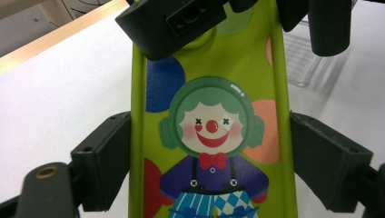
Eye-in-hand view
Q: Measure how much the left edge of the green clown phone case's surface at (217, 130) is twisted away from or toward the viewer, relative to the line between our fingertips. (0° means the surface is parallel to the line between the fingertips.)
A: 0°.
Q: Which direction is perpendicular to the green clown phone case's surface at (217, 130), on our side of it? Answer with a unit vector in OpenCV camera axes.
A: [0.00, -0.11, -0.99]
